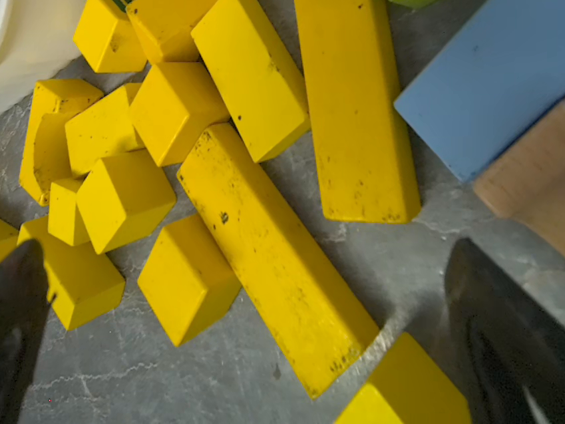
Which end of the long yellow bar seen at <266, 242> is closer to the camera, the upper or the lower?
lower

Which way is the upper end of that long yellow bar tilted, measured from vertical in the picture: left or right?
left

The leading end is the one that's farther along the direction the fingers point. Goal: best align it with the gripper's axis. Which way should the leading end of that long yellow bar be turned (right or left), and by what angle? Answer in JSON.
{"turn": "right", "degrees": 39}

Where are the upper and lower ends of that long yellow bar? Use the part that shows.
<198, 138> and <349, 368>

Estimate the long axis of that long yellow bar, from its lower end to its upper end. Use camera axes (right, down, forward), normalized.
[-0.61, -0.77, 0.17]

